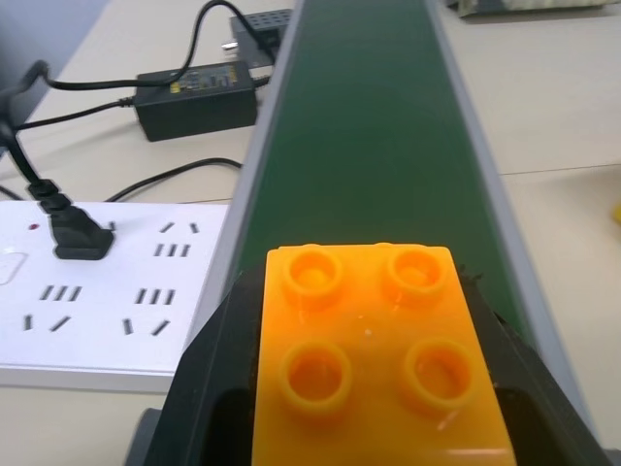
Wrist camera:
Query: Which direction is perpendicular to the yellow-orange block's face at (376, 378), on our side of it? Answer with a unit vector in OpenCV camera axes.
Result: (0.01, -0.63, -0.78)
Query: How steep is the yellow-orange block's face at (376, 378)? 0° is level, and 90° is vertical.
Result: 3 degrees
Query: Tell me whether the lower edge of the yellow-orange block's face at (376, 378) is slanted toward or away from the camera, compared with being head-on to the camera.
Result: toward
